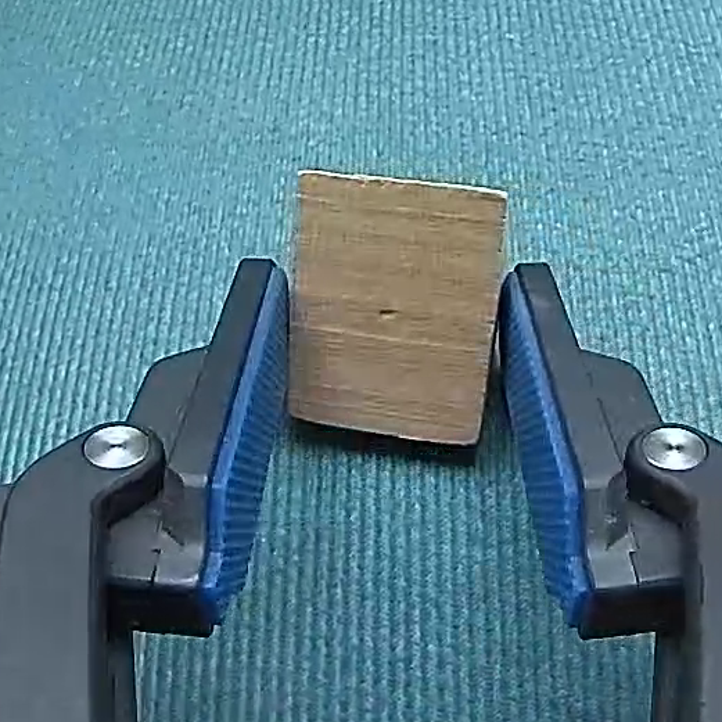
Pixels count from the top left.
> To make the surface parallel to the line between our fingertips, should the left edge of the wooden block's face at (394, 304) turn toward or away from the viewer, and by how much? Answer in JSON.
{"turn": "toward", "degrees": 13}
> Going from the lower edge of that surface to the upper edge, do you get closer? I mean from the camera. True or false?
true
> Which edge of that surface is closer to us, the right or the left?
right
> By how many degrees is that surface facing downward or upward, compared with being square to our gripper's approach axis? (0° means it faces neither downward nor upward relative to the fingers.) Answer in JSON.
{"direction": "up", "degrees": 14}
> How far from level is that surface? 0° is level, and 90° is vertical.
43 deg
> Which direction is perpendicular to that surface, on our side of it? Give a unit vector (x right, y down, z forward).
[-0.24, 0.36, -0.90]
